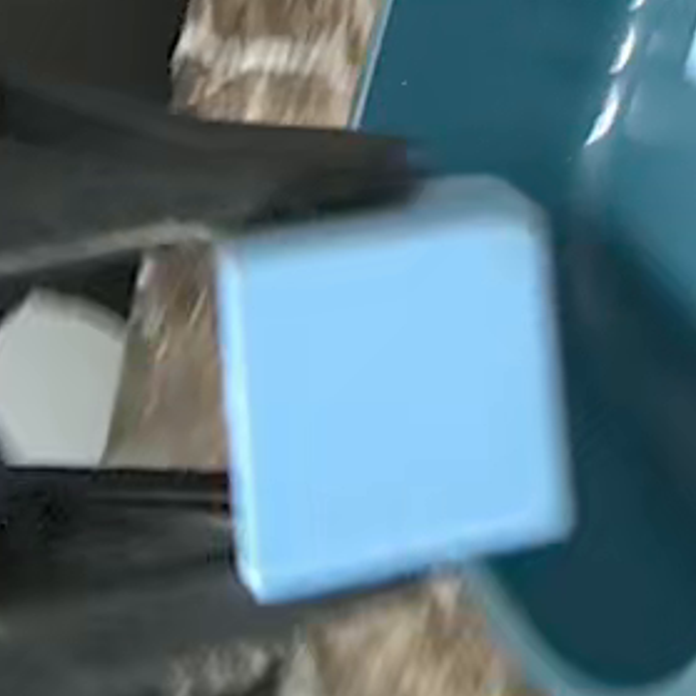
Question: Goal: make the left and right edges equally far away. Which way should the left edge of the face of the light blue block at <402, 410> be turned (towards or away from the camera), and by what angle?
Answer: turn it 4° away from the camera

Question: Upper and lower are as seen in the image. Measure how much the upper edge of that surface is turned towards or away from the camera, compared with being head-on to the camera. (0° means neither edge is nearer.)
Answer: 14° towards the camera

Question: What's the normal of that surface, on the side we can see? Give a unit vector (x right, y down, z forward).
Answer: x=0.04, y=0.21, z=-0.98

